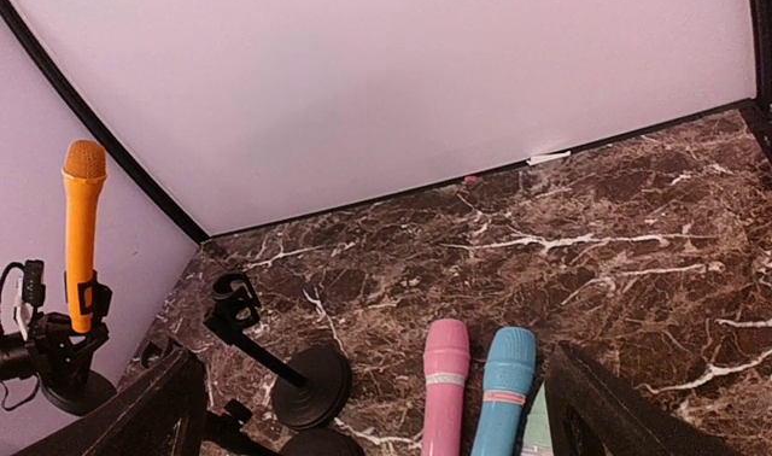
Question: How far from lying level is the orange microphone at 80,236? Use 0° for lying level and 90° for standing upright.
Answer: 36 degrees

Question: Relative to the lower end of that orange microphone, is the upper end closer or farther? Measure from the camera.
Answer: closer

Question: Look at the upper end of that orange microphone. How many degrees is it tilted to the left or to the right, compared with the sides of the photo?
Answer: to the right by 2 degrees

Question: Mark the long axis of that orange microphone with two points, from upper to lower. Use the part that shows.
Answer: 88,141 and 80,333

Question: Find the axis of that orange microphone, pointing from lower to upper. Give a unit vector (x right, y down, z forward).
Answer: (0.33, -0.88, -0.34)

